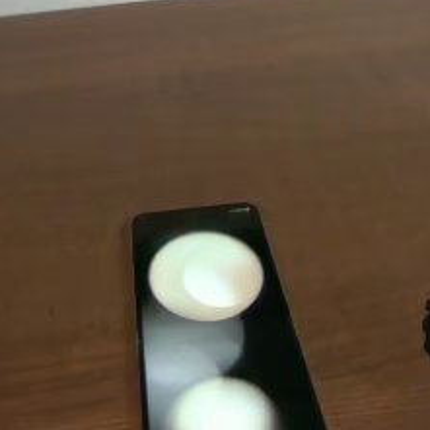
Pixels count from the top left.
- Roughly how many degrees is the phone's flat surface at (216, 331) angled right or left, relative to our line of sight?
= 2 degrees left.
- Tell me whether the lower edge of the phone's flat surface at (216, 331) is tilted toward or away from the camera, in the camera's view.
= Toward the camera.
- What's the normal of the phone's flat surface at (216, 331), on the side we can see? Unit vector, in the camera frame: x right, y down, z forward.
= (-0.03, -0.72, -0.69)
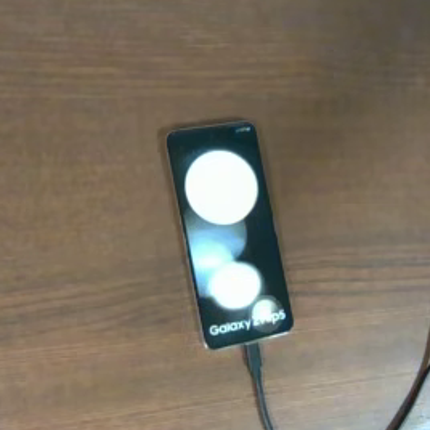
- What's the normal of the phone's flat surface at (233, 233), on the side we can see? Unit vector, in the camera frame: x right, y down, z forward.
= (0.21, -0.13, -0.97)
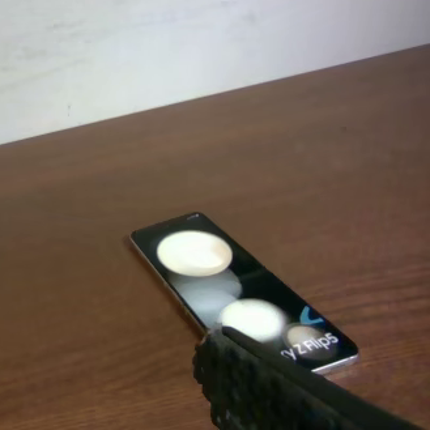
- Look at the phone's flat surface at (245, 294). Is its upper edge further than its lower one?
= Yes.
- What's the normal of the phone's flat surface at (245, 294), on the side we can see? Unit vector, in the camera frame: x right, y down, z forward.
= (0.03, -0.81, -0.58)
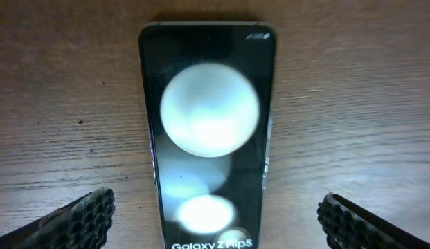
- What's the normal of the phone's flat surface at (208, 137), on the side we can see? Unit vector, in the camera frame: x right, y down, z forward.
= (0.03, 0.35, -0.94)
